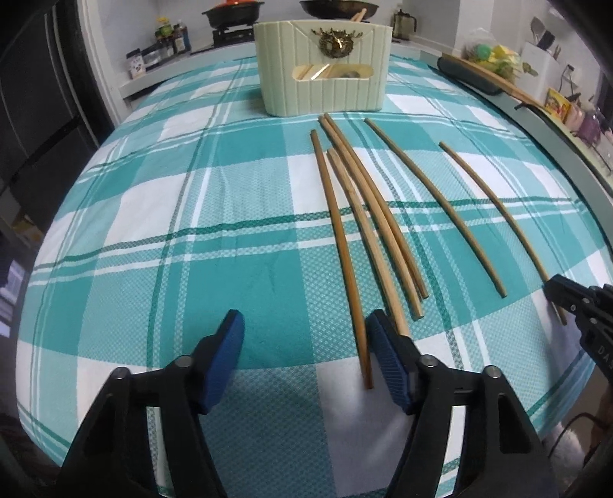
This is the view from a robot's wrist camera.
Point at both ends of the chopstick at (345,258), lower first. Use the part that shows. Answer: (369,389) and (312,130)
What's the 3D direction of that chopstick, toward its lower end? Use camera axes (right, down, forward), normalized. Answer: x=0.10, y=0.82, z=-0.56
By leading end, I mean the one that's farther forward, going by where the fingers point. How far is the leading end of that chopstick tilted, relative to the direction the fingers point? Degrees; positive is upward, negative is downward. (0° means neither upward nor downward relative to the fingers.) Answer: 41
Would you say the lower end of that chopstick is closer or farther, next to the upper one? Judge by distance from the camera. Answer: Closer.
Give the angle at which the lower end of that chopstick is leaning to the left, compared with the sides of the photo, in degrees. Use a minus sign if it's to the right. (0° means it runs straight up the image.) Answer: -12
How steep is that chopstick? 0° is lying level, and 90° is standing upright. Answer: 1 degree.
